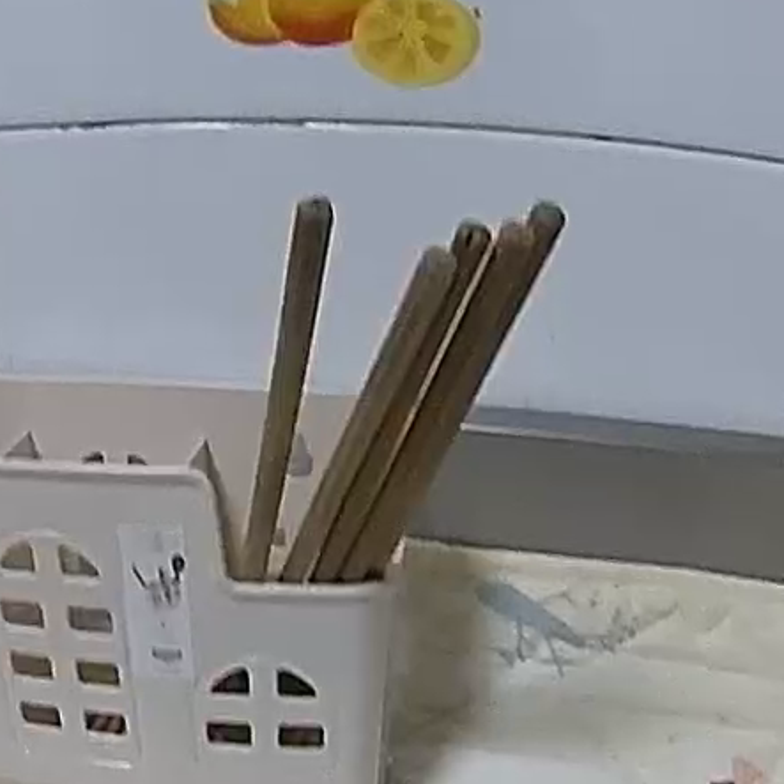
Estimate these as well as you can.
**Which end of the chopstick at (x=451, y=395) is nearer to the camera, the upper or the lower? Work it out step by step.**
Ends: lower (x=353, y=590); upper (x=546, y=200)
Axis, upper to lower (right, down, forward): [-0.28, 0.65, 0.71]
Result: upper

